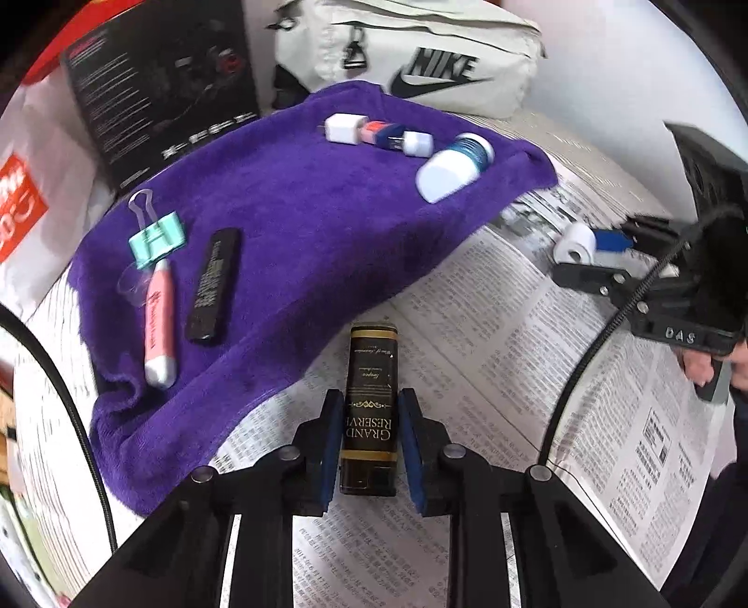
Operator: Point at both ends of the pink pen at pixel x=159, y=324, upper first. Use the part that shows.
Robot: x=163, y=258 and x=162, y=389
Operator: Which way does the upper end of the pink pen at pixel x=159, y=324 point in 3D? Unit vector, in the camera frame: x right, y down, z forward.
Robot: x=-0.38, y=-0.79, z=0.47
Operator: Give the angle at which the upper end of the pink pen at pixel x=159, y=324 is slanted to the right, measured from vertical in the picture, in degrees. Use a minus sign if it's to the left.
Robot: 0
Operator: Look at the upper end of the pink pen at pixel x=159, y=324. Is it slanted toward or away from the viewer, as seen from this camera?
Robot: away from the viewer
